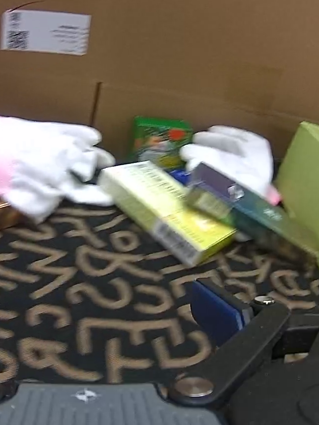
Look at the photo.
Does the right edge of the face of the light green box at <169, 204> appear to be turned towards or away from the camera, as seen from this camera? Away
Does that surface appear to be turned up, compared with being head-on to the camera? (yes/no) Yes
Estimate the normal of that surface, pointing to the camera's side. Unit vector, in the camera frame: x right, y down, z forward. x=0.35, y=-0.77, z=-0.53
